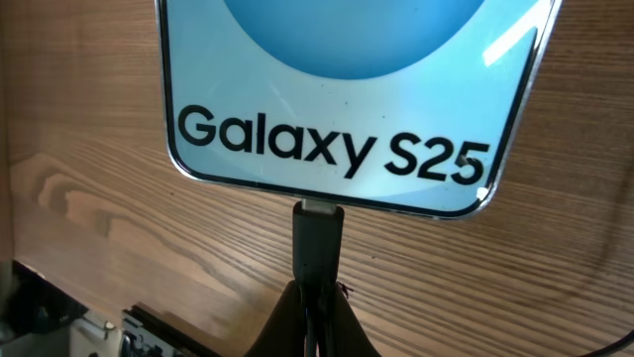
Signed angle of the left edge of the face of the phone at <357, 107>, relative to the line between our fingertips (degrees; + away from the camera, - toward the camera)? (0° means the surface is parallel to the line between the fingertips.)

10

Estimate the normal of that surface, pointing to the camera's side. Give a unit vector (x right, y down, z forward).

[-0.17, 0.32, -0.93]

